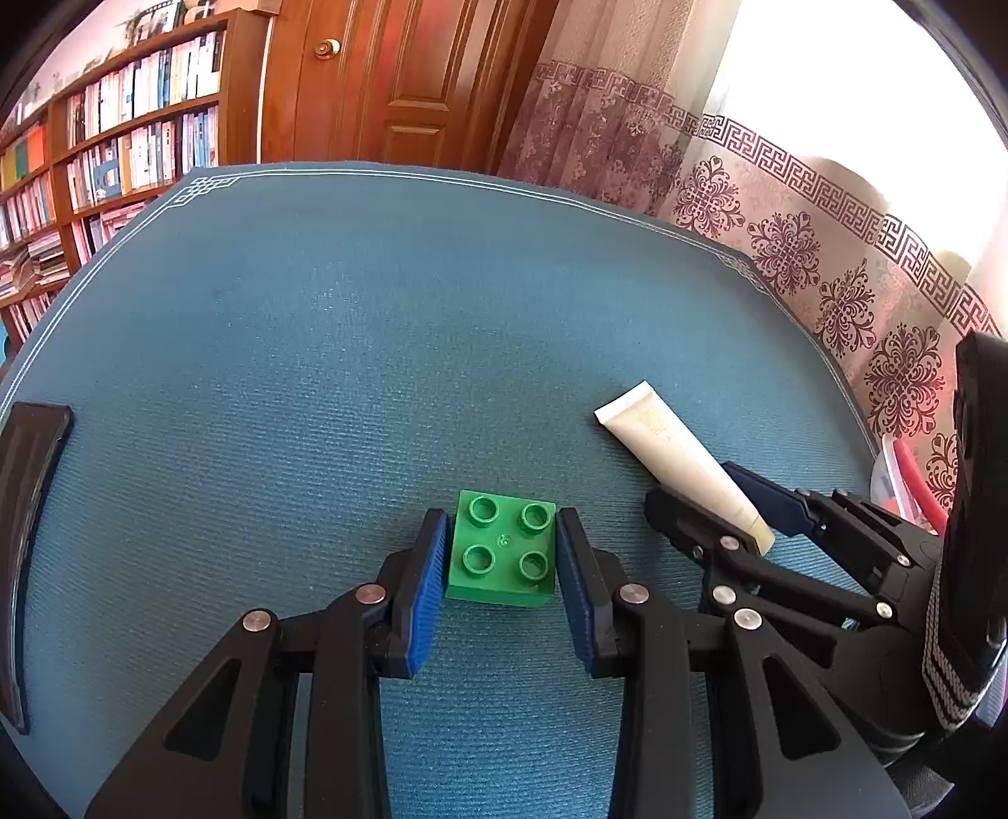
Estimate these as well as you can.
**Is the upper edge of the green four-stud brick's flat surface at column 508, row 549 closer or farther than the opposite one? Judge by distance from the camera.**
farther

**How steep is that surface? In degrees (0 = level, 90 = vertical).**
7°

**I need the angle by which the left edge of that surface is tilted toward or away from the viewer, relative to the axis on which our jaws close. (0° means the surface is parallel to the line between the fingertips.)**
toward the viewer by 6°

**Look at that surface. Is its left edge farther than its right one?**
no

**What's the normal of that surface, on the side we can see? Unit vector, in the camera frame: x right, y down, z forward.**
(0.14, -0.57, -0.81)

